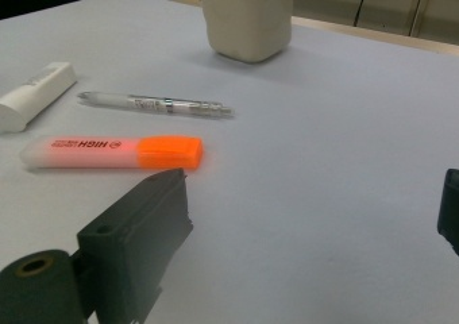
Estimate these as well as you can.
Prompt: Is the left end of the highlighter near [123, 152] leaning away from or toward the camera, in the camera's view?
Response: away

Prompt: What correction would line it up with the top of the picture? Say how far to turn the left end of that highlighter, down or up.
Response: 0°

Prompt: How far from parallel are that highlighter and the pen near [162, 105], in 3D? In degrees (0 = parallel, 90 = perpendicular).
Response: 10°

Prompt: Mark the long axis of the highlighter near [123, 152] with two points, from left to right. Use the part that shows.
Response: [20, 152] and [201, 152]

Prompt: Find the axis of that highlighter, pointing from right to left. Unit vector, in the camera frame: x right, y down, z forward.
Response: [-0.99, 0.00, 0.15]

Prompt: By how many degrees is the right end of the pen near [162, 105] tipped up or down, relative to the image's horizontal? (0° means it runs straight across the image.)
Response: 5° down

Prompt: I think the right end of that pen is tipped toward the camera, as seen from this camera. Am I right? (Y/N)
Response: Y

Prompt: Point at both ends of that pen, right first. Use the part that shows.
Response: [233, 112] and [78, 97]

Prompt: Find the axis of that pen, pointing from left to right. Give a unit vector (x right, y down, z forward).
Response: [0.95, 0.11, -0.29]

